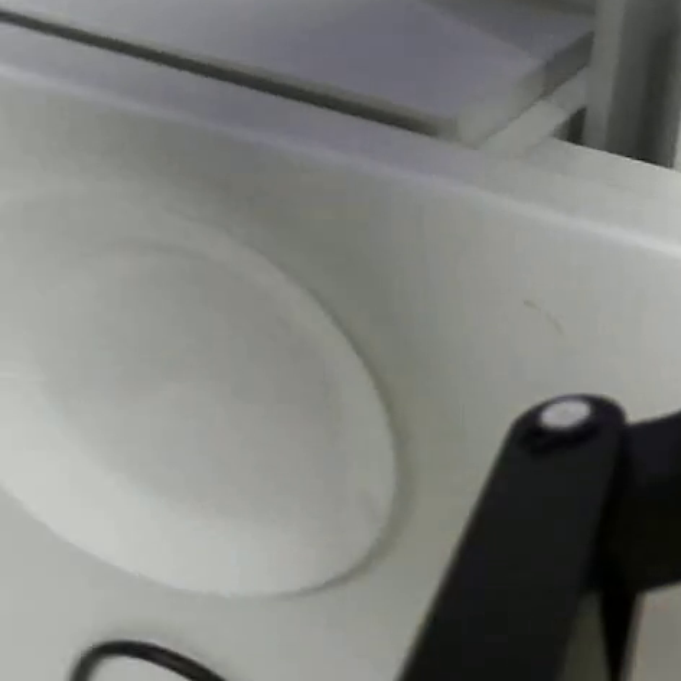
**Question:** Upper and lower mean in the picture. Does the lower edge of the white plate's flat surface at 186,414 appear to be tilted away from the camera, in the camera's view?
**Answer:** Yes.

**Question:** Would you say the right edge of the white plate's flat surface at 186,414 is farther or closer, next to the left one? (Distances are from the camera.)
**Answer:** Closer.

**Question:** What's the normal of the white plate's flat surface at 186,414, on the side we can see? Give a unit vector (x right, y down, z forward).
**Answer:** (-0.51, 0.51, -0.69)

